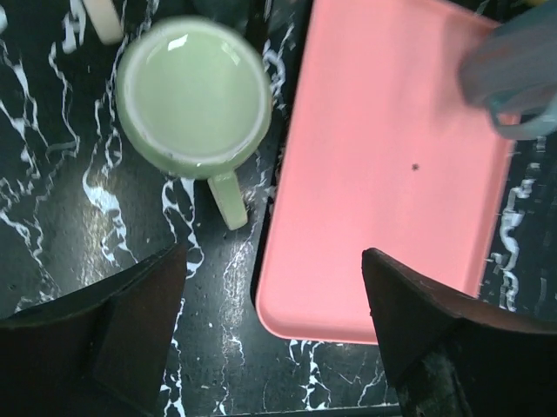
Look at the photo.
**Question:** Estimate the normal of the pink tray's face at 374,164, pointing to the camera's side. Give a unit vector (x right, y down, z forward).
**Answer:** [0.27, 0.09, -0.96]

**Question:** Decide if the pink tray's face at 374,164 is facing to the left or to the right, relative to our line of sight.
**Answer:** right

